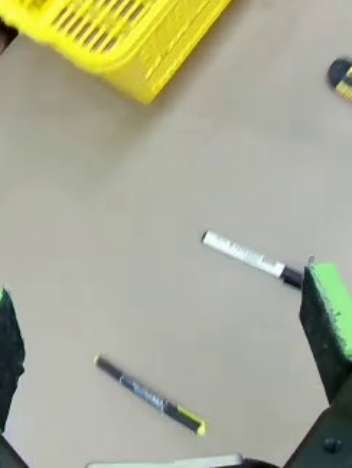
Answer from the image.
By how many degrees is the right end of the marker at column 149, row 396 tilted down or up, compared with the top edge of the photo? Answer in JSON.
{"direction": "down", "degrees": 33}
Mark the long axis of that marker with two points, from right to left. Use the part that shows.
column 206, row 431 and column 94, row 359
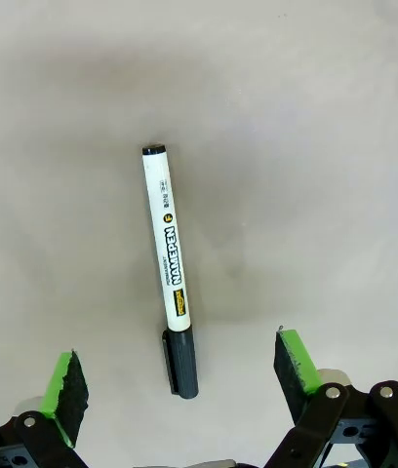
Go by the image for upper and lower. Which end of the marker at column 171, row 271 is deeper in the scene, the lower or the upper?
the lower end
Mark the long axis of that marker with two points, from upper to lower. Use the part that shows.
column 156, row 144 and column 184, row 398
